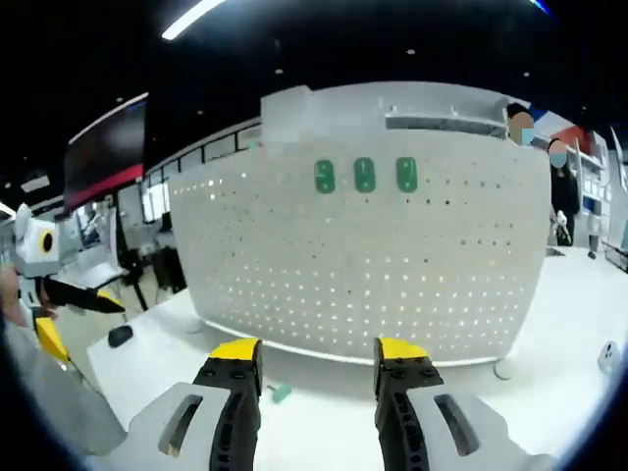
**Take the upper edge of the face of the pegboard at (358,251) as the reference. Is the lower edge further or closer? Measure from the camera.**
further

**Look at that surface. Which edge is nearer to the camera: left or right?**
the right edge

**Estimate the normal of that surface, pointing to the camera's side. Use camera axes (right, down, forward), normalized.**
(-0.34, 0.24, -0.91)

